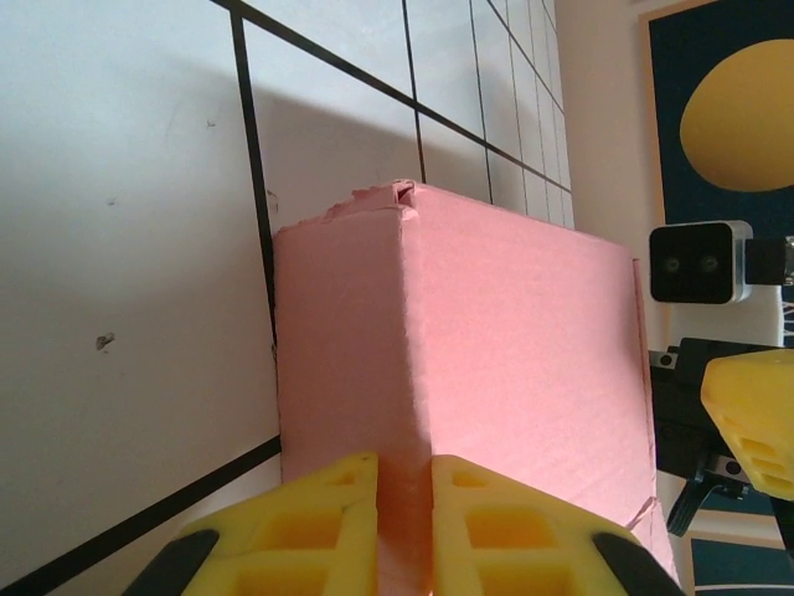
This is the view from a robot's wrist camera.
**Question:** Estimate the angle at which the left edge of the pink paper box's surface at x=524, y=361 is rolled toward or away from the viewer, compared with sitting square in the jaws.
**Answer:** 49 degrees toward

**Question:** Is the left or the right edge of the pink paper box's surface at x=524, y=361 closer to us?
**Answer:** Left

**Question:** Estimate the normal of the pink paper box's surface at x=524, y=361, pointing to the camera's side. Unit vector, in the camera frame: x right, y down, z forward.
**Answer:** x=0.75, y=-0.08, z=-0.66

